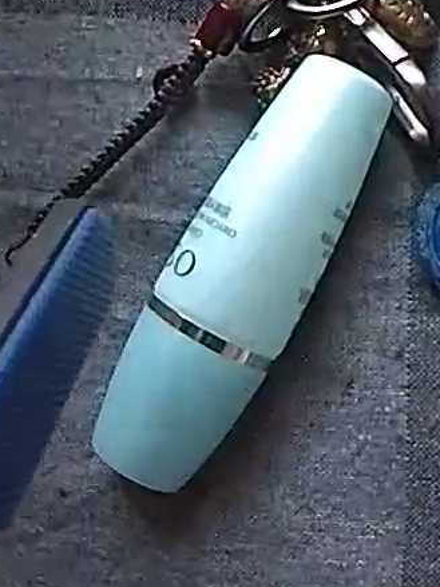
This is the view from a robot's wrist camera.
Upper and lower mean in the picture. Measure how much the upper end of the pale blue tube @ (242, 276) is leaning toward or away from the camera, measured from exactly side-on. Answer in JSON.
{"direction": "toward", "degrees": 2}
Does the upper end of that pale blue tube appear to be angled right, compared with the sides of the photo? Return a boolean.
true
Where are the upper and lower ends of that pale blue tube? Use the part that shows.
(355, 68) and (131, 480)
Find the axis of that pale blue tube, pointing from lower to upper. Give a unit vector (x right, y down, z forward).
[0.48, -0.88, -0.06]
